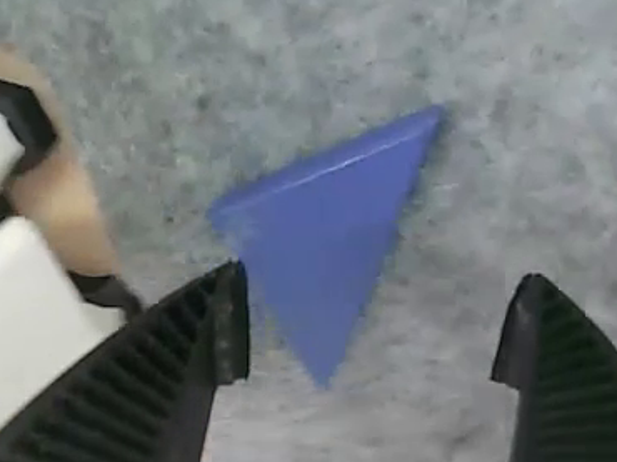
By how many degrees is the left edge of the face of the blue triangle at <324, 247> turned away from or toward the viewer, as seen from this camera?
away by 16 degrees
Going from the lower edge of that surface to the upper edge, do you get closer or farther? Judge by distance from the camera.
closer
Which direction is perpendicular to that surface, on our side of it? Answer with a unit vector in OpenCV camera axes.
[-0.24, 0.56, -0.79]
